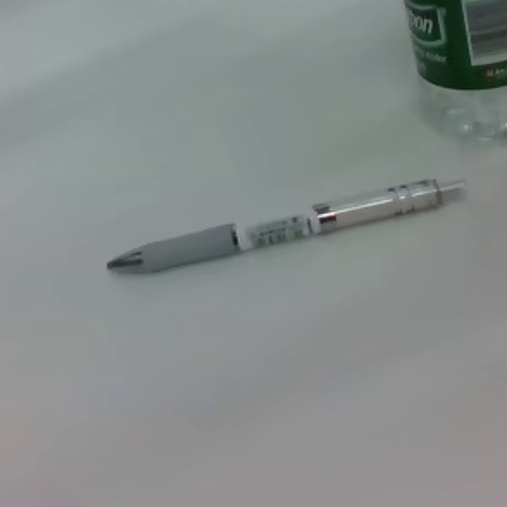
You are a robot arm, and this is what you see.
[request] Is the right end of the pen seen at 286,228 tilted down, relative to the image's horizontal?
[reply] No
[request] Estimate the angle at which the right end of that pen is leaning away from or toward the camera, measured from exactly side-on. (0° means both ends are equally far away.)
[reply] Toward by 4°
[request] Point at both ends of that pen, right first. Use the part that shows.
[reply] 465,187 and 108,269
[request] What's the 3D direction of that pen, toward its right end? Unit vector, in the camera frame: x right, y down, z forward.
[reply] x=0.97, y=-0.22, z=-0.10
